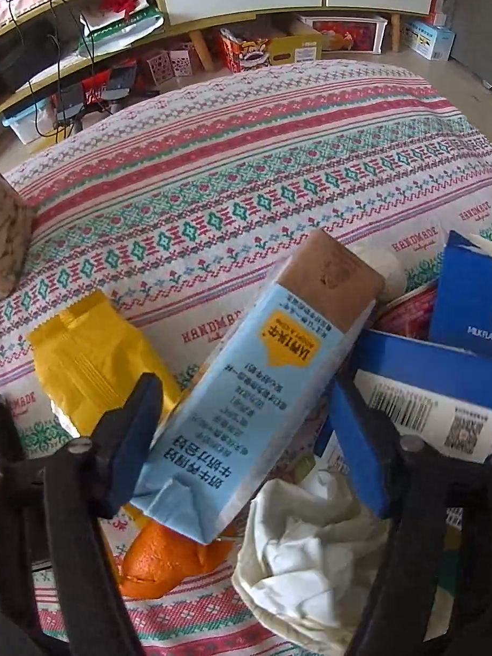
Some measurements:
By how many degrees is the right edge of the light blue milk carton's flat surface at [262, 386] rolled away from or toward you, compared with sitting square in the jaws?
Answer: away from me by 5 deg
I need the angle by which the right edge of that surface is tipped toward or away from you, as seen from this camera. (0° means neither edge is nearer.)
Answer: away from me by 9 deg
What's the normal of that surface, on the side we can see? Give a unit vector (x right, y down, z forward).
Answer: (0.11, -0.18, -0.98)
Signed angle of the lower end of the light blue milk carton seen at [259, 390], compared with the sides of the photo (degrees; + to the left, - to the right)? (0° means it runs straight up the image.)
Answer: 35
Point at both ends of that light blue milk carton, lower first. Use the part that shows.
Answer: [158, 525] and [350, 247]
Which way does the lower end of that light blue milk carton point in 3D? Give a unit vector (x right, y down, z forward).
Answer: (-0.57, 0.80, -0.21)
